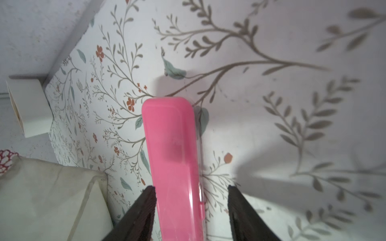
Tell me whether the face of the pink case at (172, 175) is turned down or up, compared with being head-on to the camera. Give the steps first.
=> Normal (right, down, forward): (-0.53, 0.25, -0.81)
Result: Down
